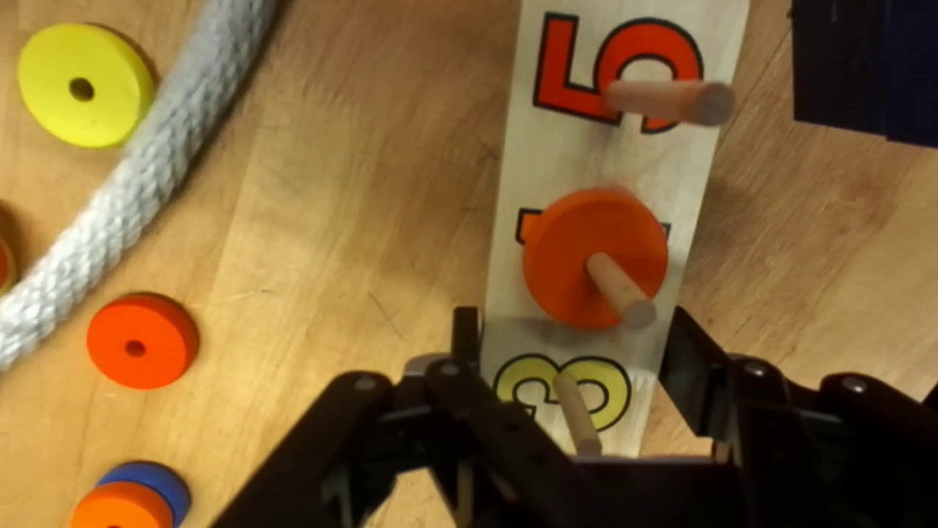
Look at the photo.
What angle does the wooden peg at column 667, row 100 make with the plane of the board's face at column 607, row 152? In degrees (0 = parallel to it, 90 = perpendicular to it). 87°.
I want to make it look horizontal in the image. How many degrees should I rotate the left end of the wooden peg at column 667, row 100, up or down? Turn it 7° down.
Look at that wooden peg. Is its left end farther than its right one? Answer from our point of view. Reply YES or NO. YES
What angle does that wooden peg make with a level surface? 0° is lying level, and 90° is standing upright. 88°.
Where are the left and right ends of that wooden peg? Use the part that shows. column 604, row 93 and column 734, row 108
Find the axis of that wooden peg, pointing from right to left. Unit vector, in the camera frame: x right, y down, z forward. [-0.06, -0.33, 0.94]
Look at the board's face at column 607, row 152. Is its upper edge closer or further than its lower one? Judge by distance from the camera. Closer.
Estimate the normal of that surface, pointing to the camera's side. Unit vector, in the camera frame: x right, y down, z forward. [0.00, 0.33, -0.94]
